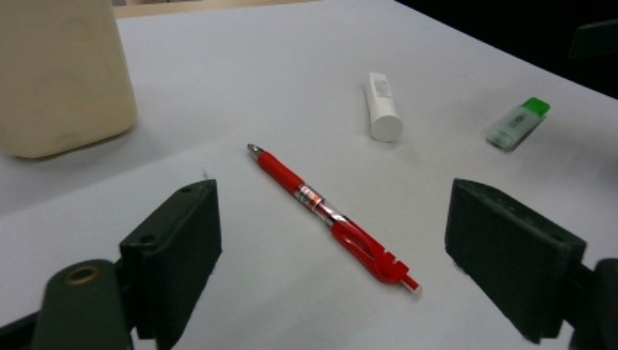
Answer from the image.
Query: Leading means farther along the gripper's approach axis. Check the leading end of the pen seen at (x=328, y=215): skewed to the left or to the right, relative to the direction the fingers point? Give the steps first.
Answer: Ends: left (x=249, y=144); right (x=414, y=293)
Axis, right to left (right, down, forward): x=-0.69, y=-0.59, z=0.43
Fingers: x=0.00, y=-0.30, z=0.95
Result: Left.
